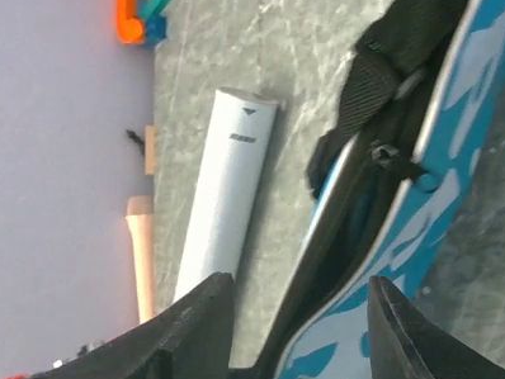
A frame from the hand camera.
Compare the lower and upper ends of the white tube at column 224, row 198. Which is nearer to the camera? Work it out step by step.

Ends: upper column 252, row 94; lower column 196, row 303
Axis, lower to upper (right, down, forward): (0.26, -0.91, -0.33)
Result: upper

